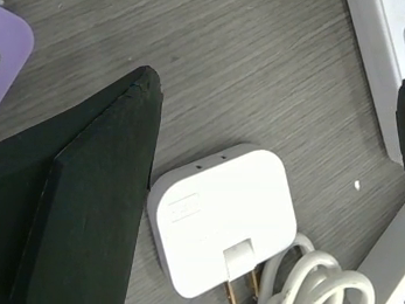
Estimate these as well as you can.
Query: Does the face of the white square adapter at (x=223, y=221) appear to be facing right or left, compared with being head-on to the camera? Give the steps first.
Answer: Normal (right, down, forward): [0.35, 0.23, -0.91]
Result: Right
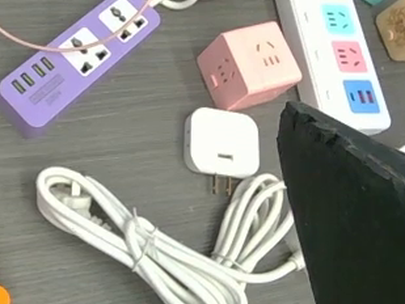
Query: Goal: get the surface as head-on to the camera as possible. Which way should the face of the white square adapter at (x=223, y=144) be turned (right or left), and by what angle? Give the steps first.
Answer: Normal (right, down, forward): [0.40, -0.25, -0.88]
Result: Turn it 27° left
